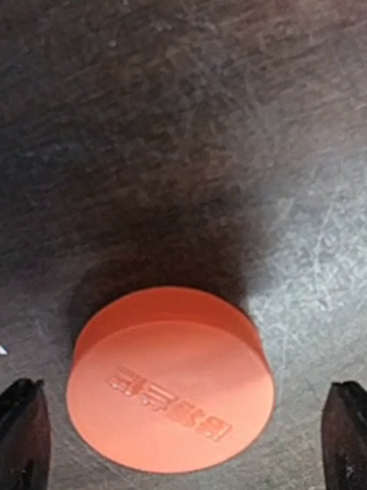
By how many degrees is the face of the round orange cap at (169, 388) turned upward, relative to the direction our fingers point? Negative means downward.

13

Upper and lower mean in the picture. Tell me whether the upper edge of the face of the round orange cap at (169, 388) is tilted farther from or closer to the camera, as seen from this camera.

Closer to the camera

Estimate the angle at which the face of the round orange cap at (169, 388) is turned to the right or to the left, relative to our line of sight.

1° to the right

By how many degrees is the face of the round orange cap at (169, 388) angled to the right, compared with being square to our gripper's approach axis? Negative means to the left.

3

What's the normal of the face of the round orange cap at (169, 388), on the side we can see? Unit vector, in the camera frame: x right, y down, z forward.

(0.04, 0.36, -0.93)

